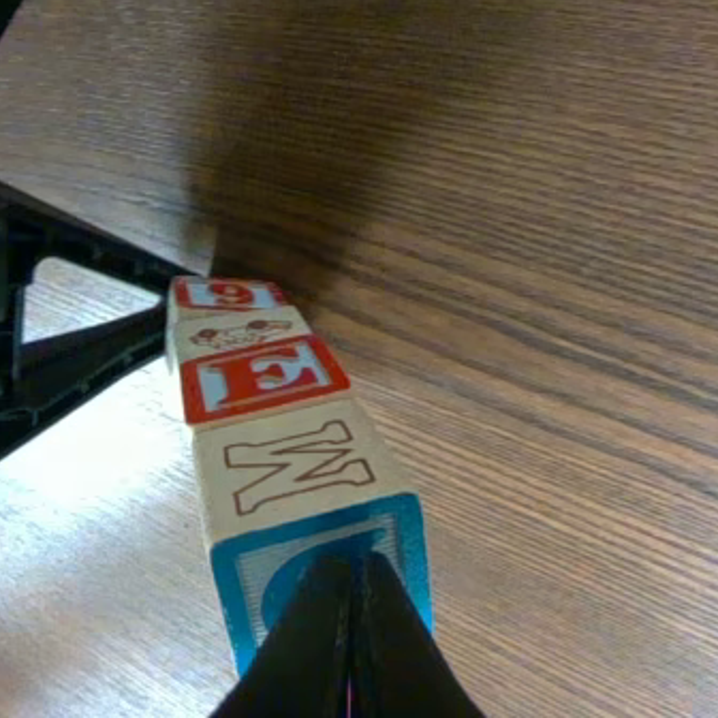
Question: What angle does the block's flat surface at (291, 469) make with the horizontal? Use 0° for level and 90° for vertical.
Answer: 83°

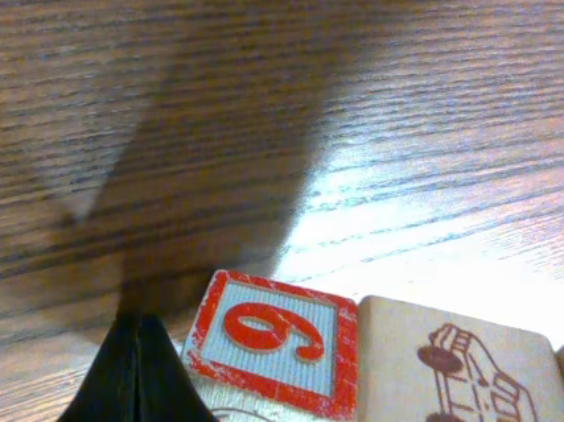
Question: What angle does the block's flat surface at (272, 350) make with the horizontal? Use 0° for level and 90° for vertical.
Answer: 80°

